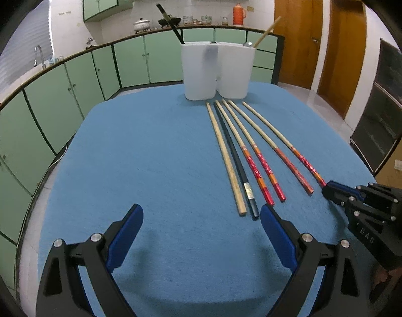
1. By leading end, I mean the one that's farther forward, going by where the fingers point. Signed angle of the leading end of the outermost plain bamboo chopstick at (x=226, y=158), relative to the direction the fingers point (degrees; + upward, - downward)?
33
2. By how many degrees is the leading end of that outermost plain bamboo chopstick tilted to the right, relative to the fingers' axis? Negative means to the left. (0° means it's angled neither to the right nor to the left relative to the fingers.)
-9
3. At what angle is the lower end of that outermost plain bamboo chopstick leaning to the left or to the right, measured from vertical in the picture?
right by 18 deg
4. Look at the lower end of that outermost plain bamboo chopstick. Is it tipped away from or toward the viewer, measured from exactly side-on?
toward
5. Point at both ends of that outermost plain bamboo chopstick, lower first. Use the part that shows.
(x=243, y=215) and (x=206, y=102)
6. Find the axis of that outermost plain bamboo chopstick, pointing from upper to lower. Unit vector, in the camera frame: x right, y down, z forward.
x=0.13, y=0.71, z=-0.69
